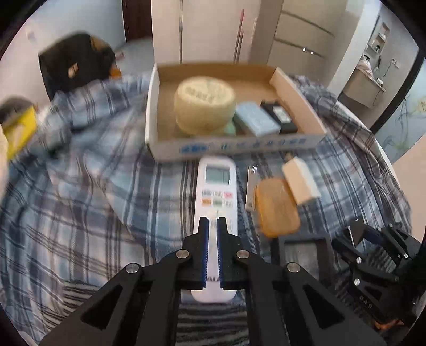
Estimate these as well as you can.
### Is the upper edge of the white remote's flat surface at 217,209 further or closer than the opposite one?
Further.

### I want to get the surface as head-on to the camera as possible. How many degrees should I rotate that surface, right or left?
Turn it 3° left.

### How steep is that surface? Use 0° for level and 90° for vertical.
4°.

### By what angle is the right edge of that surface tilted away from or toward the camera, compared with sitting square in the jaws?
1° away.

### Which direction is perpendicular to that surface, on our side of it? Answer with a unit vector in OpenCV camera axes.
x=0.03, y=-0.51, z=-0.86

